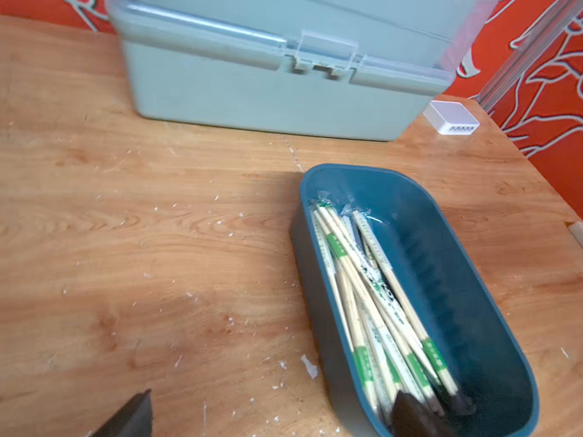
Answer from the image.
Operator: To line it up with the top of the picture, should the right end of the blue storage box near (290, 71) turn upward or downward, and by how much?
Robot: Turn it up by 2 degrees.
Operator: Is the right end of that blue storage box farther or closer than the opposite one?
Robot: Farther.
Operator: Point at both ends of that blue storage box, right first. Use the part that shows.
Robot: (472, 79) and (118, 65)
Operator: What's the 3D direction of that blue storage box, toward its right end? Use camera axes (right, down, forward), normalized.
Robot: (0.95, -0.06, 0.30)
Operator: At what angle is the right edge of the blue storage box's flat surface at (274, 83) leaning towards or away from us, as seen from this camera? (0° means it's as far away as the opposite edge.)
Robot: Away by 13 degrees.
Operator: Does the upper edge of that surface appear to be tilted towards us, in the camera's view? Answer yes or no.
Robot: Yes.
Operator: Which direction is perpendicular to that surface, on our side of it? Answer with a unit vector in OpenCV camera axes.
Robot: (0.20, 0.88, -0.44)
